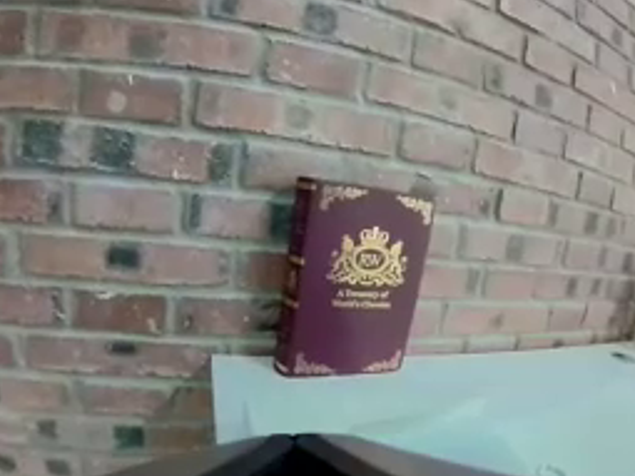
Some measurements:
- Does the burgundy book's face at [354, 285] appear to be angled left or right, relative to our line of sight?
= Right
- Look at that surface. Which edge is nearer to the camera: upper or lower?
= Upper
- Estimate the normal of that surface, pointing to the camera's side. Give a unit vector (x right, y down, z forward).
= (0.37, 0.18, -0.91)
